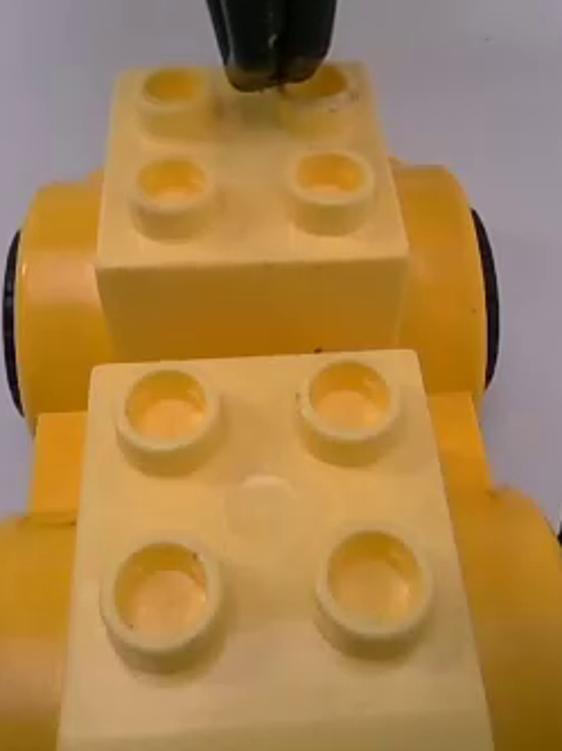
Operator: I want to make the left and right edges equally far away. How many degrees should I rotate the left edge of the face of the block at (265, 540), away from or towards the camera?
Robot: Turn it towards the camera by 1 degree.
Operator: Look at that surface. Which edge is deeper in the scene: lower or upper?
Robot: Upper.
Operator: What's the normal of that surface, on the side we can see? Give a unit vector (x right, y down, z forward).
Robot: (0.00, -0.57, -0.82)
